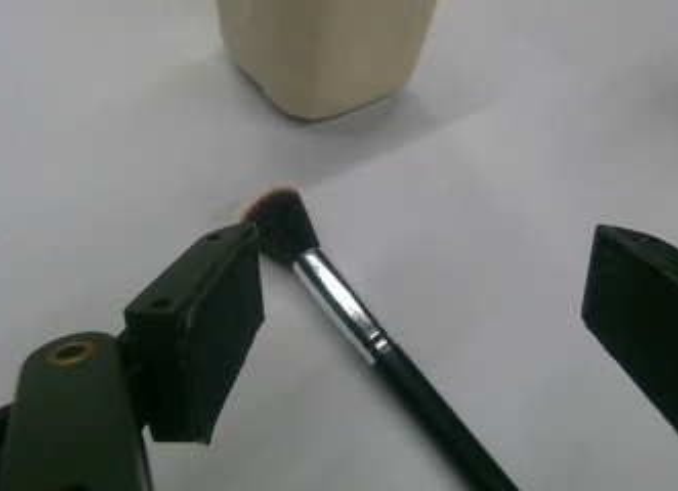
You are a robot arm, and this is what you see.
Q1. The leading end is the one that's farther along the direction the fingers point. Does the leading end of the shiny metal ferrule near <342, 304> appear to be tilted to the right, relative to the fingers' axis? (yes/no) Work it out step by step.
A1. Ends: upper <302, 254>; lower <383, 354>
Axis, lower to upper (right, down, forward): [-0.60, -0.72, 0.34]
Fingers: [0.09, -0.30, 0.95]
Result: No.

